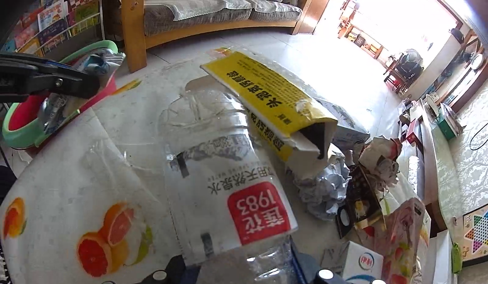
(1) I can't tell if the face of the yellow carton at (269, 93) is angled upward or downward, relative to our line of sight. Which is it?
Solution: Upward.
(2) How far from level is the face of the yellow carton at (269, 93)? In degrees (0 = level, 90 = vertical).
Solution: 18°.
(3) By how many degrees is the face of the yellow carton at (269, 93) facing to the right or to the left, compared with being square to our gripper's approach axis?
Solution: 8° to the left.
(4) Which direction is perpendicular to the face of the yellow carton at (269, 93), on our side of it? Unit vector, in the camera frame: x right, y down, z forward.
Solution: x=-0.10, y=-0.62, z=-0.78
